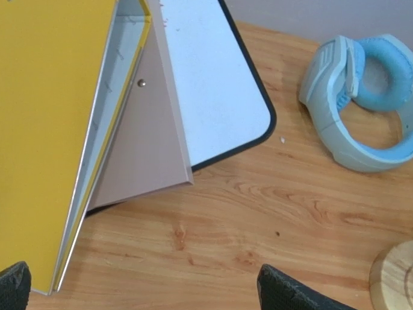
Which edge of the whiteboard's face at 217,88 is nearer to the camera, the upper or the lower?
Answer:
lower
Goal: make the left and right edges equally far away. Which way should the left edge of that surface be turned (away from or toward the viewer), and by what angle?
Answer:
turn it toward the viewer by 8°
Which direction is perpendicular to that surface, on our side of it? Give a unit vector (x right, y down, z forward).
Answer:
x=-0.14, y=-0.27, z=-0.95
